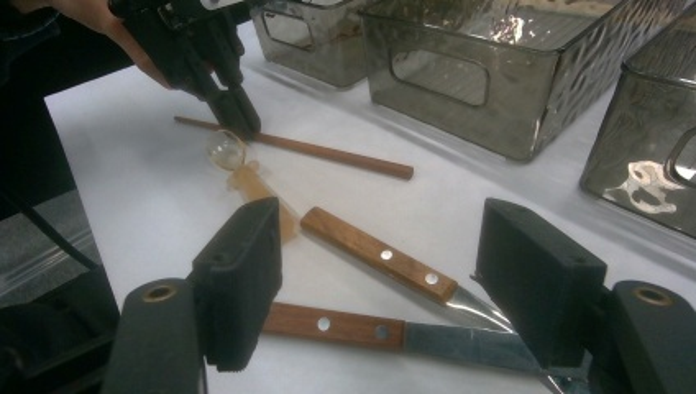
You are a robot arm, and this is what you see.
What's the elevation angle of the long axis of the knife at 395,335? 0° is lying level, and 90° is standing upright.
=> 2°
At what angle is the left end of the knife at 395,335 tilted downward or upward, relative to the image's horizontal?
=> 8° upward
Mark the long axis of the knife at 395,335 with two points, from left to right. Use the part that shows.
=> 265,317 and 541,354
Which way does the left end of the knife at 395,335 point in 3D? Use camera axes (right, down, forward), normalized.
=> [-0.98, -0.06, 0.21]
